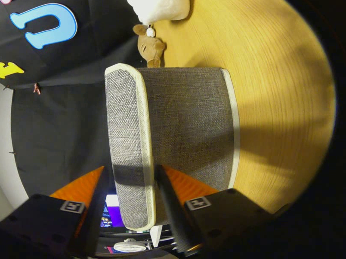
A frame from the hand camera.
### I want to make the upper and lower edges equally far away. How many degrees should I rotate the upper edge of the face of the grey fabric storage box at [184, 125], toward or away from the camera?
0°

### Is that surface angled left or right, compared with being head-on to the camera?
right

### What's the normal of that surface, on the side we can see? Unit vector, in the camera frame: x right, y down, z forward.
(0.37, 0.03, -0.93)

